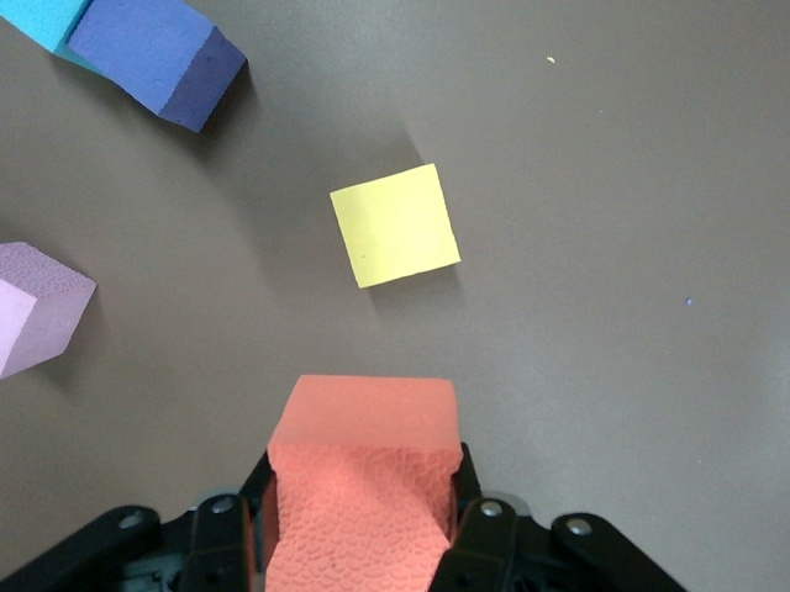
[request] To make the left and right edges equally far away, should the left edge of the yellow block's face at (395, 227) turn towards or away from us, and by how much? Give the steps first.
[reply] Normal (right, down, forward): x=-0.03, y=0.18, z=-0.98
Result: turn it towards us by 1 deg
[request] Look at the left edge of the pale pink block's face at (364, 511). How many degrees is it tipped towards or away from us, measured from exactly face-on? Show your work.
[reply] Normal (right, down, forward): x=-0.01, y=0.12, z=-0.99
Result: away from us by 5 deg
